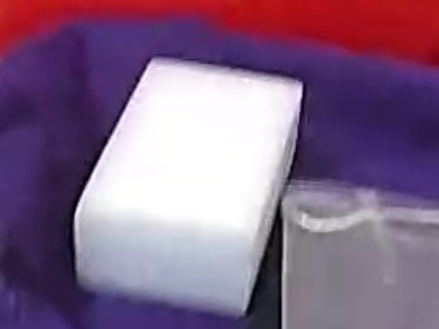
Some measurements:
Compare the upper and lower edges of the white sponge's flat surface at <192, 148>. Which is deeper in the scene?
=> The upper edge.
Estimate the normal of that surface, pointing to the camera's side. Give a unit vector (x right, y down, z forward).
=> (0.09, -0.78, -0.62)
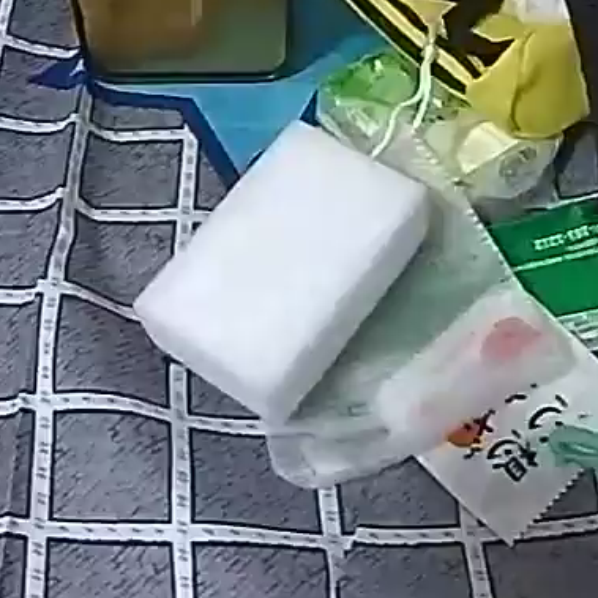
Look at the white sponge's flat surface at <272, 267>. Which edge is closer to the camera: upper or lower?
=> The lower edge.
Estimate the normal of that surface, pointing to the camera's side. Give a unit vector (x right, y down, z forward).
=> (-0.06, -0.38, -0.92)
